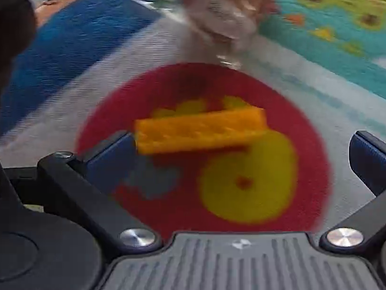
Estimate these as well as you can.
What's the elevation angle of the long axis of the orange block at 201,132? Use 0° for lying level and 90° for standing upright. 0°
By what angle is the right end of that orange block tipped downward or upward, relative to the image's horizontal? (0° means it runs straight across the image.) upward by 7°
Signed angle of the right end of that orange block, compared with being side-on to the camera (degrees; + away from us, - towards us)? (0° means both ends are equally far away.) -2
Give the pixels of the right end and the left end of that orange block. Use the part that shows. 269,123 and 134,139
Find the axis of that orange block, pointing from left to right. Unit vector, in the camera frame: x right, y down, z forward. [0.99, -0.12, -0.06]
